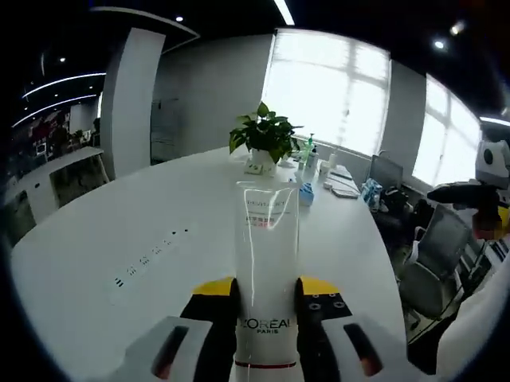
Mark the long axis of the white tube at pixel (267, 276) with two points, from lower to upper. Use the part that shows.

(265, 368) and (268, 182)

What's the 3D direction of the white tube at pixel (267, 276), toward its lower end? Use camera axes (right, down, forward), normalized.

(-0.04, 0.87, -0.50)

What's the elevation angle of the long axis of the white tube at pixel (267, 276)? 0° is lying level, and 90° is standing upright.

36 degrees

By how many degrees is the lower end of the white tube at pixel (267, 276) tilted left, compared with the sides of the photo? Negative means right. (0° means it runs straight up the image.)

1

